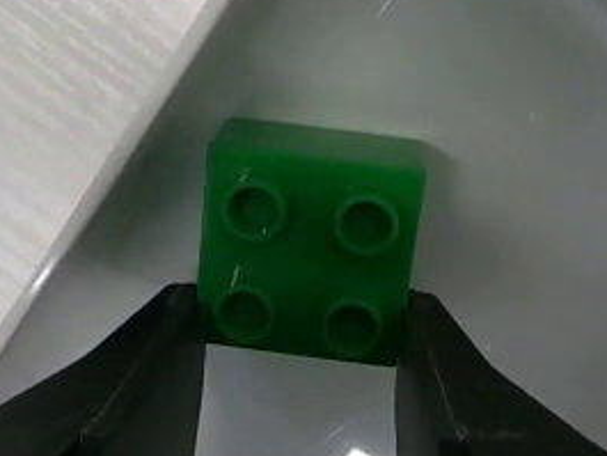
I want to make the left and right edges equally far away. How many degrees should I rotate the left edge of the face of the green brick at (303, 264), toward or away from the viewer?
turn it 8 degrees toward the viewer

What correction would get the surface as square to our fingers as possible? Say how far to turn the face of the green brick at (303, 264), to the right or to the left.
turn it 7 degrees right

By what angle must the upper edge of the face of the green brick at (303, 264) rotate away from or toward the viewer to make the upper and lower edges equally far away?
turn it 19 degrees away from the viewer

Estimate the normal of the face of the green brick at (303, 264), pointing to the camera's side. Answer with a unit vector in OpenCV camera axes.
(-0.13, 0.29, -0.95)

